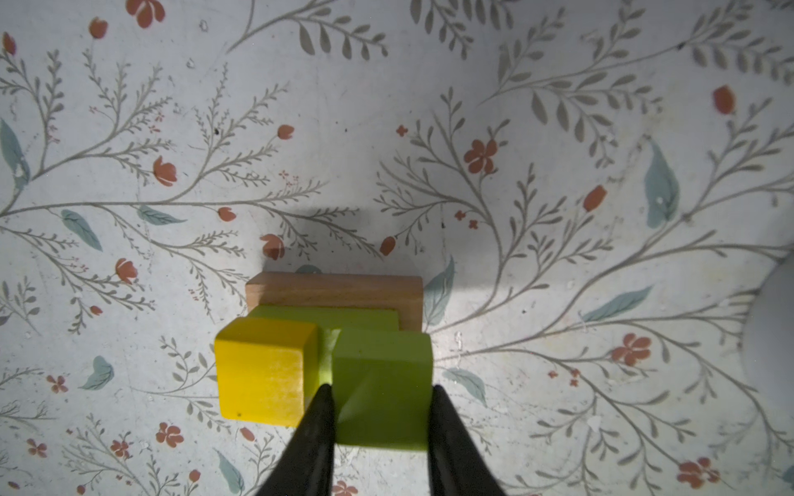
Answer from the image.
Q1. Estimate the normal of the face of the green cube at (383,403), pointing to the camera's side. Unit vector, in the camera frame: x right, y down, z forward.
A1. (-0.04, 0.20, -0.98)

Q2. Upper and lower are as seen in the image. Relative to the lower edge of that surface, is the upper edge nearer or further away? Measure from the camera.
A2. nearer

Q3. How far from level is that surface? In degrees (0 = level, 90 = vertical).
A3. 4 deg

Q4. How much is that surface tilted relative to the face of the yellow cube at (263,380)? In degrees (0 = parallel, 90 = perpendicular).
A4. 3 deg

